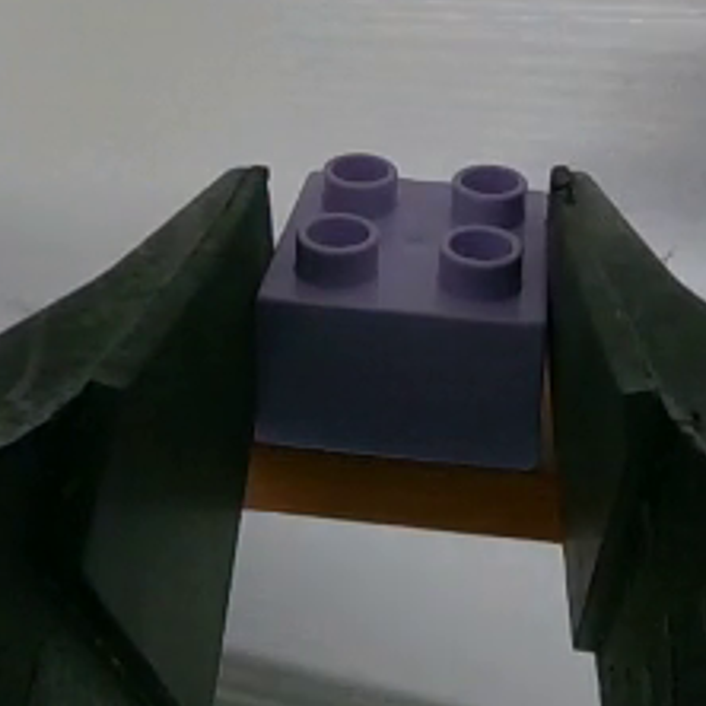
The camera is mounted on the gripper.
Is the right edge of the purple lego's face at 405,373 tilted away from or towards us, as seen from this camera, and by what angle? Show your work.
Normal (right, down, forward): x=-0.16, y=0.53, z=-0.83
Result: 9 deg towards us.
